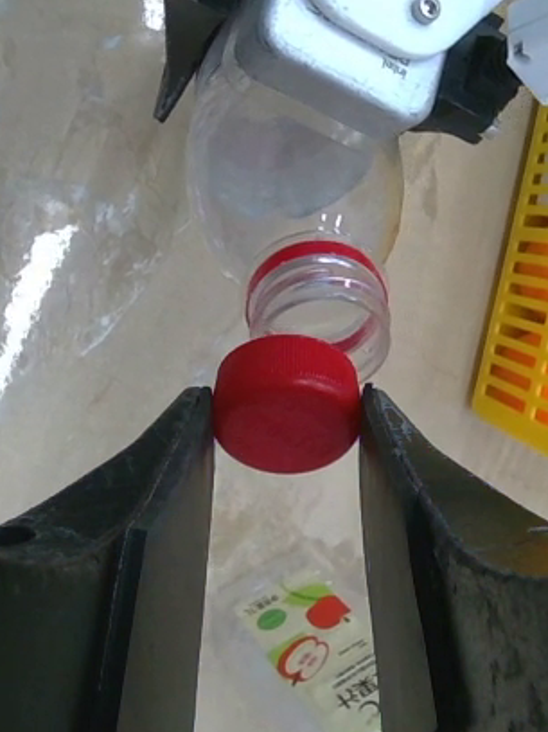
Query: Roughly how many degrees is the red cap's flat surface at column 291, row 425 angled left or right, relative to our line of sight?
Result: 3 degrees right
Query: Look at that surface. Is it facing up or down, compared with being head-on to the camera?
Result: down
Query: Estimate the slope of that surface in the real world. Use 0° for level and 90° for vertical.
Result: 39 degrees
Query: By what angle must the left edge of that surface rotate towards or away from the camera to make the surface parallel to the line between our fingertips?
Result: turn it 2 degrees away from the camera
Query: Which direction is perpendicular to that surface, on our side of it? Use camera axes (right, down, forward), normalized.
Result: x=0.01, y=0.69, z=-0.72
